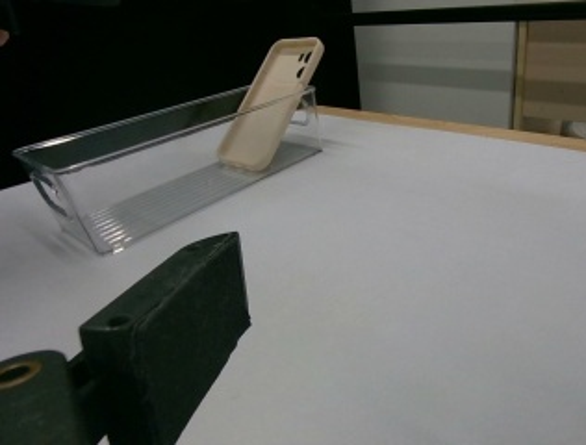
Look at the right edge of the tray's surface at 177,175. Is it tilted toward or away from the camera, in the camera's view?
Away from the camera.
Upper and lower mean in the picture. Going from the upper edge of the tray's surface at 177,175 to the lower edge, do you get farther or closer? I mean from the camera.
Farther.
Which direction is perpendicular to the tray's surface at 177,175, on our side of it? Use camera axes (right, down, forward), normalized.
x=0.68, y=0.23, z=-0.70
